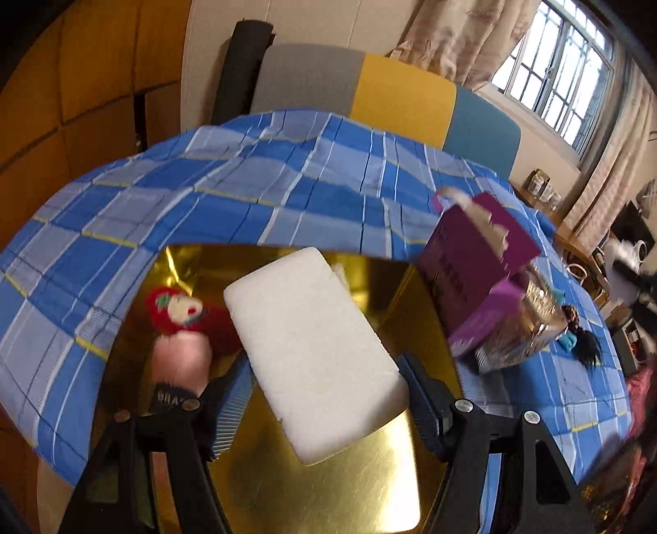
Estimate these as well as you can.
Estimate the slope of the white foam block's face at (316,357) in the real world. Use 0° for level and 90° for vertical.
16 deg
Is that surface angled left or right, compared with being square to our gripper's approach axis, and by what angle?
1 deg left
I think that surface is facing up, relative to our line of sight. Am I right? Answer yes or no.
yes
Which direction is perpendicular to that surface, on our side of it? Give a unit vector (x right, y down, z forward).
[0.01, -0.53, -0.85]
